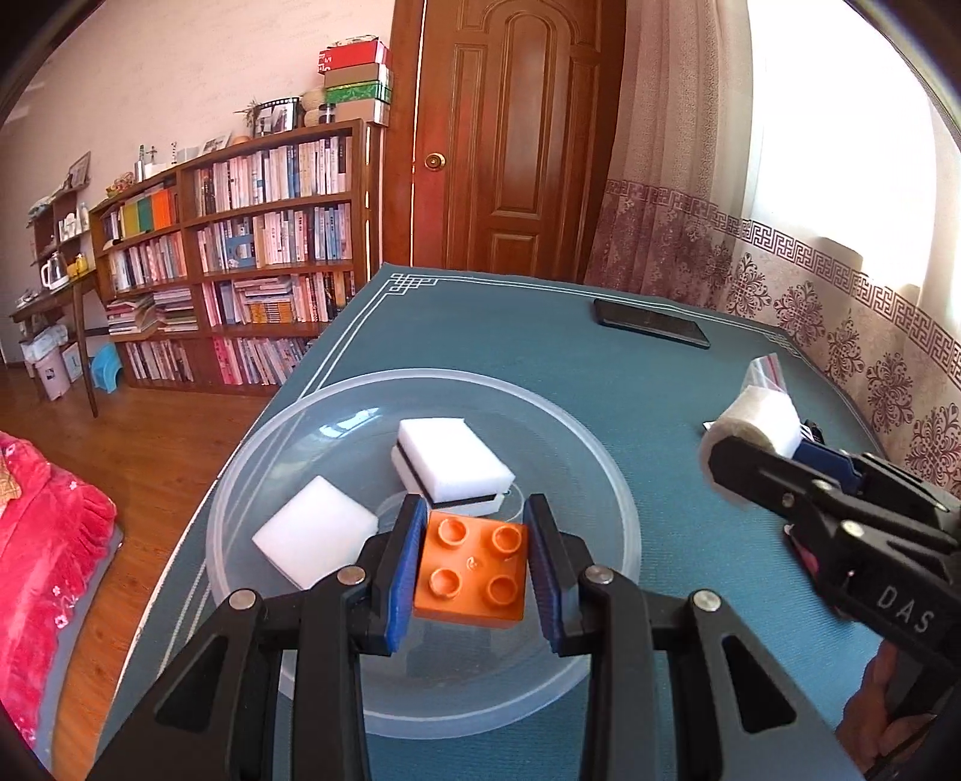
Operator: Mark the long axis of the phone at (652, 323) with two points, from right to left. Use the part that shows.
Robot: (711, 339) and (592, 309)
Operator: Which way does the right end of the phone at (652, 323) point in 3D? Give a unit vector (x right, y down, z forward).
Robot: x=0.98, y=0.17, z=-0.10
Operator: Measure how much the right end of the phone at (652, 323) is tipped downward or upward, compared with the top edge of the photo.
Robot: 14 degrees downward.
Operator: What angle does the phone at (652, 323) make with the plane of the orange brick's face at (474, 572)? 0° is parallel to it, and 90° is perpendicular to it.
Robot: 6 degrees.
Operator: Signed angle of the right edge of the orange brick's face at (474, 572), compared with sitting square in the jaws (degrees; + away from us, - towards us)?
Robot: 6
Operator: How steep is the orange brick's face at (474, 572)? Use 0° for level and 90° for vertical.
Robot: 19 degrees.
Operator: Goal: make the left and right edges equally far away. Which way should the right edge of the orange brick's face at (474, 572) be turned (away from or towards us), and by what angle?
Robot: Turn it 7 degrees towards us.
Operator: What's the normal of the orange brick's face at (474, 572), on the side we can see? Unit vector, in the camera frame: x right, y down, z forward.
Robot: x=0.13, y=-0.58, z=-0.81
